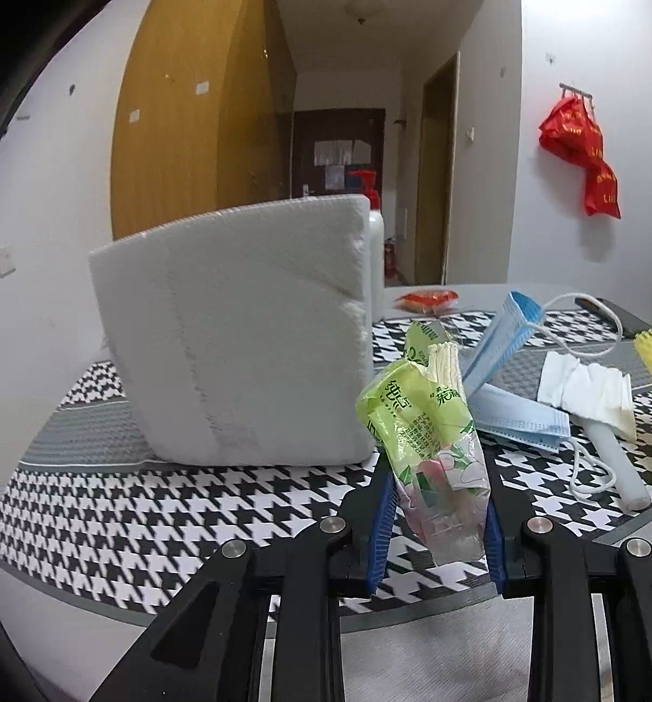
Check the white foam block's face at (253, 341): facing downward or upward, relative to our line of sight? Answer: Downward.
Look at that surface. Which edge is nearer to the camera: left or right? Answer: The right edge.
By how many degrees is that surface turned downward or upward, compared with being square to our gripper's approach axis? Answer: 15° downward.
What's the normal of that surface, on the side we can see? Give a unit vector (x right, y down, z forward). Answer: (-0.10, 0.43, -0.90)
